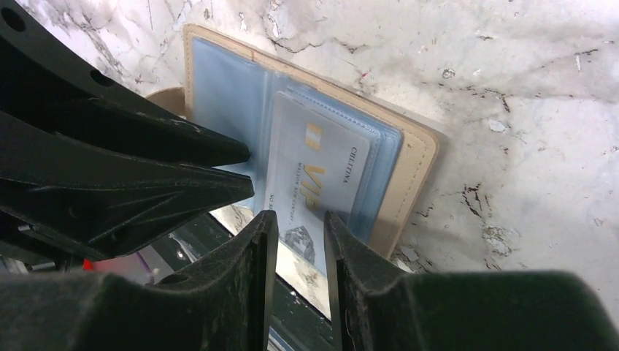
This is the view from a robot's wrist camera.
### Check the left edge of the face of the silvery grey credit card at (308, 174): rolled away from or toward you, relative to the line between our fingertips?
away

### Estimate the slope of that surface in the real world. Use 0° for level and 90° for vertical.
2°

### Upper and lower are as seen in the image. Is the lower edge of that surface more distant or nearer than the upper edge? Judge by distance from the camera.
more distant

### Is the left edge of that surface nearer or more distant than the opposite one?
more distant

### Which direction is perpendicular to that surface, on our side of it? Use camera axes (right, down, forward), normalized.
x=-0.66, y=0.34, z=-0.67

